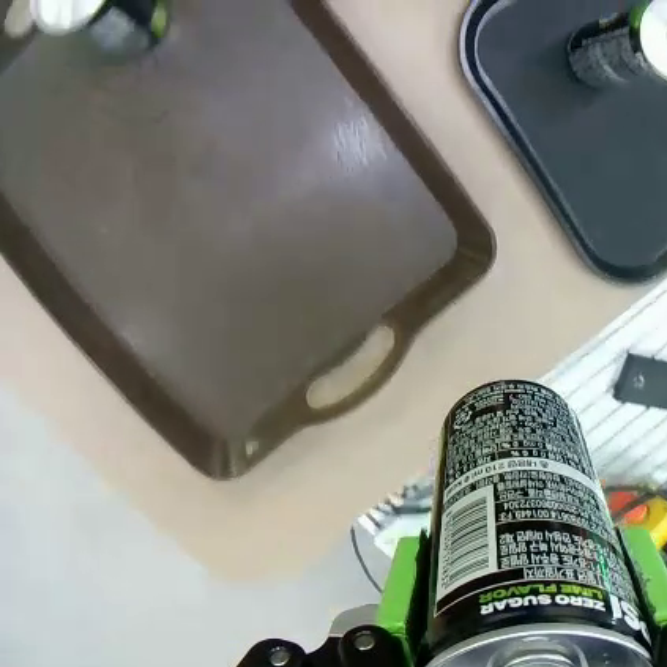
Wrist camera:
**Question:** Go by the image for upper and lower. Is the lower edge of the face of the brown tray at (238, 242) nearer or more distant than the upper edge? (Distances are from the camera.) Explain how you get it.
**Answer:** Normal (right, down, forward): (0.00, 0.31, -0.95)
Result: More distant.

